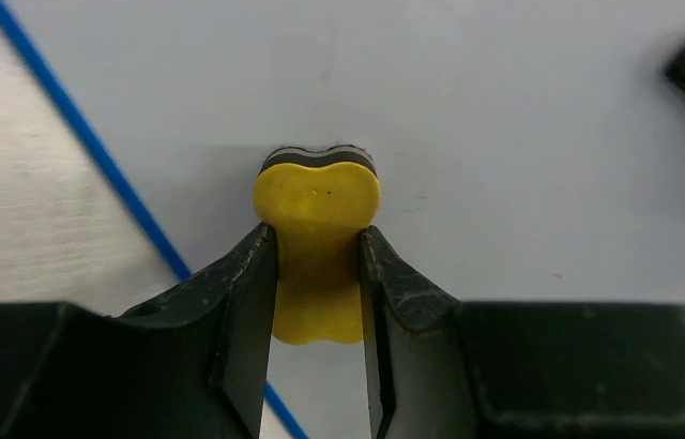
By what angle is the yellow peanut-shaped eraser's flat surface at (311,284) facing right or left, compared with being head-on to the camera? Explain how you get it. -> Normal (right, down, forward): [0.06, 0.40, -0.92]
Result: 0°
